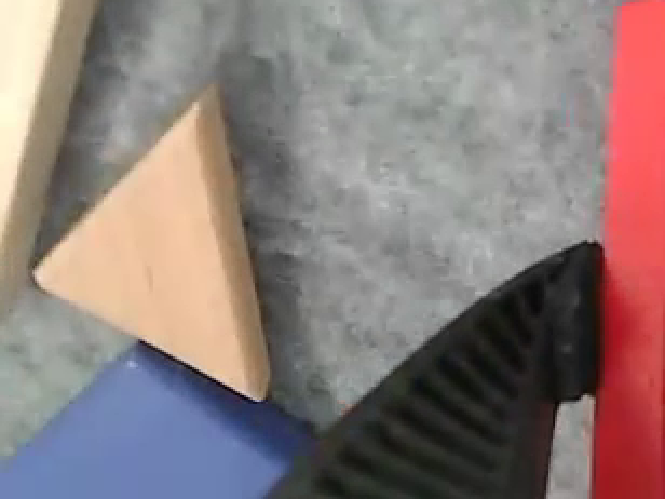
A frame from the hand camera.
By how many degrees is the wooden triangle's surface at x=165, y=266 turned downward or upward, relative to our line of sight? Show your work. Normal (right, down, forward): x=-0.24, y=0.51, z=-0.83
Result: 34 degrees downward
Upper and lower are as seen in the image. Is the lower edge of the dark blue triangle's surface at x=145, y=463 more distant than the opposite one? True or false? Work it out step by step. Normal (right, down, forward): x=-0.32, y=0.47, z=-0.82
Result: True
